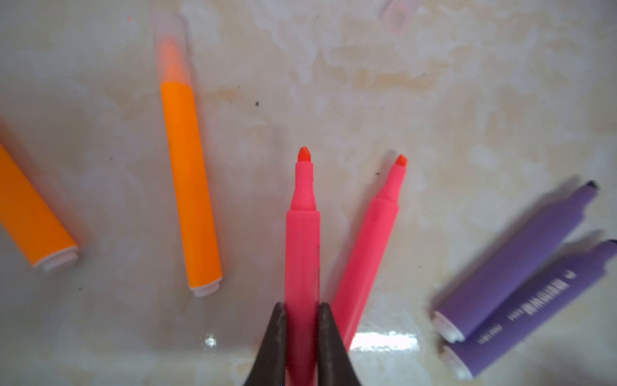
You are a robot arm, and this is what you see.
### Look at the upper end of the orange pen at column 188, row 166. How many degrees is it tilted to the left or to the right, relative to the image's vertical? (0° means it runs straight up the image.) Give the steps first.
Ends: upper column 165, row 12; lower column 207, row 294
Result: Left by 9°.

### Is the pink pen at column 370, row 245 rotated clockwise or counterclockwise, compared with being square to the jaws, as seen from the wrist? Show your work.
Ends: upper column 403, row 155; lower column 335, row 342
Axis, lower to upper (right, down, forward): [0.39, -0.91, 0.11]
Fingers: [-0.04, -0.45, 0.89]
Result: CW.

